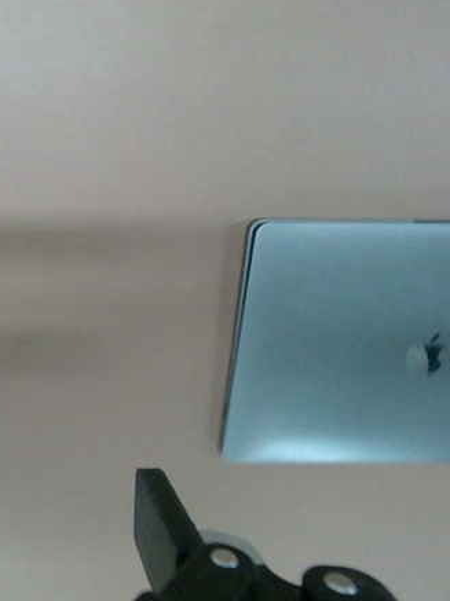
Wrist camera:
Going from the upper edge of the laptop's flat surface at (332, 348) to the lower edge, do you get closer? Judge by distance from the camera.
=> No
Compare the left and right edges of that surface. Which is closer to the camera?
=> Left
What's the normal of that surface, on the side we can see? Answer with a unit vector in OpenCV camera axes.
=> [0.37, 0.30, -0.88]
